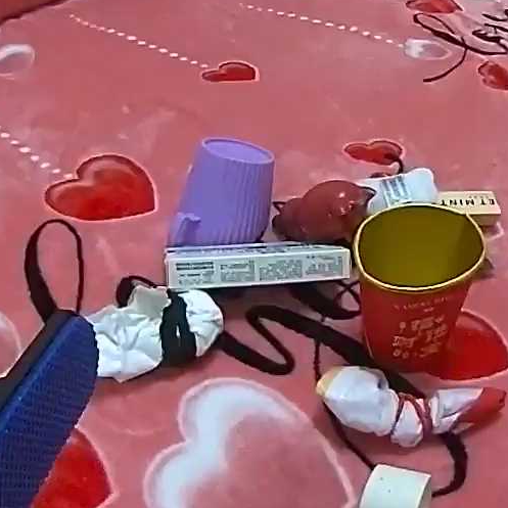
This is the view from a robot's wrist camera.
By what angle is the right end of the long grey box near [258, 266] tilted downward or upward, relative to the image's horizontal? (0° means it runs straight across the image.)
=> up by 2°
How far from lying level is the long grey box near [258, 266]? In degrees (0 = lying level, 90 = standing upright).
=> 6°
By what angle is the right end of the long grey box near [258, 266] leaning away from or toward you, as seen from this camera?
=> away by 8°
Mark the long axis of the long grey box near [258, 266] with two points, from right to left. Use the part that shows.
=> [351, 262] and [165, 269]
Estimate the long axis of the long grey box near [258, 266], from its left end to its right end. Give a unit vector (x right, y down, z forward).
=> x=0.99, y=-0.04, z=0.12
